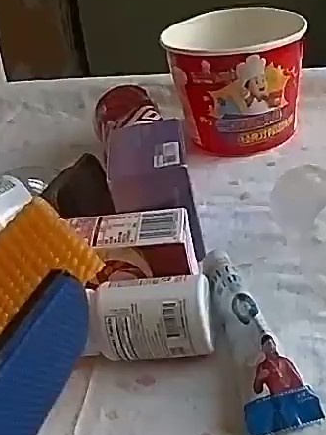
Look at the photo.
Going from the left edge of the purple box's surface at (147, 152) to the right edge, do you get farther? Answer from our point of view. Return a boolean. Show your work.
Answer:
Normal (right, down, forward): [-0.20, -0.81, -0.56]
Result: False
